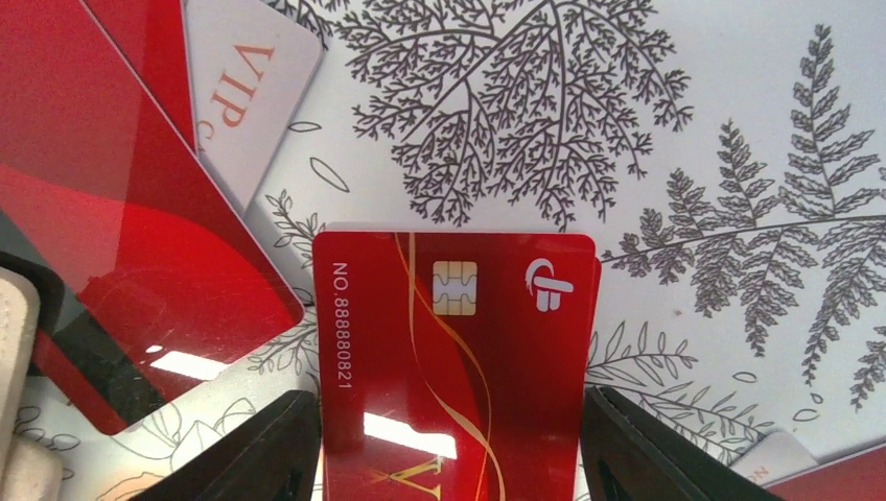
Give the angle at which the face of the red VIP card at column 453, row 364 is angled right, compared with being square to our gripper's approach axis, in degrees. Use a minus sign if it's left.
2
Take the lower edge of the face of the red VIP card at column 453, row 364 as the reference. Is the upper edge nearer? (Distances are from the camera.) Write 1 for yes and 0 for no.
1
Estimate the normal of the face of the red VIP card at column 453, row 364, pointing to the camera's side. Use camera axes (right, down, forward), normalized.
(-0.01, 0.25, -0.97)
